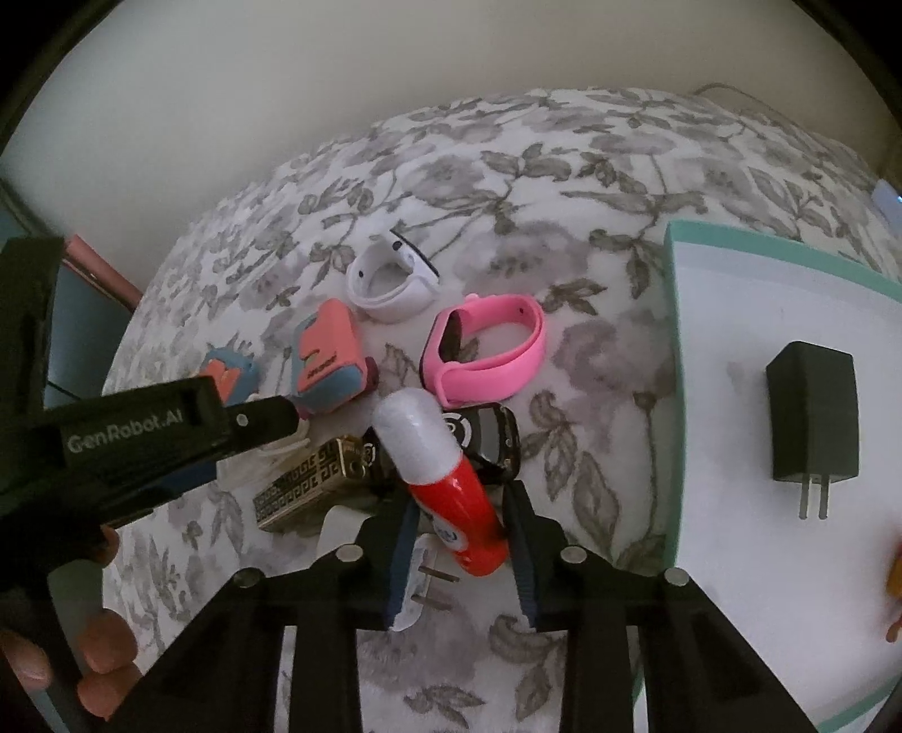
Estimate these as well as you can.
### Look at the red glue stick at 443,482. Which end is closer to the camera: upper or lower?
Upper.

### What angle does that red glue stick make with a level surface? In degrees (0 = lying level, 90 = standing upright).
48°.

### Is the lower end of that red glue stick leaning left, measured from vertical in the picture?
No.

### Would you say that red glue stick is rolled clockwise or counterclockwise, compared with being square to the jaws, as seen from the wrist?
Counterclockwise.

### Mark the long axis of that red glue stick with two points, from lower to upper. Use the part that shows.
497,569 and 391,394

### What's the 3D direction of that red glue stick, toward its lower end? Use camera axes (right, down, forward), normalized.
(0.42, 0.87, 0.27)

